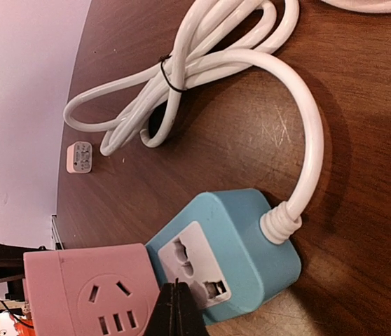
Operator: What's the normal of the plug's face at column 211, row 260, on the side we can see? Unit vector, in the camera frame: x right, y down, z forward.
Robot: (-0.70, -0.06, -0.71)
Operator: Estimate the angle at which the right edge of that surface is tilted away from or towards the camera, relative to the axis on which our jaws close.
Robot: 50° towards.
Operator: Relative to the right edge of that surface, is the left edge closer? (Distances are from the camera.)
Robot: Nope.
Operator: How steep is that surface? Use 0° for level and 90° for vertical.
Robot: 3°.
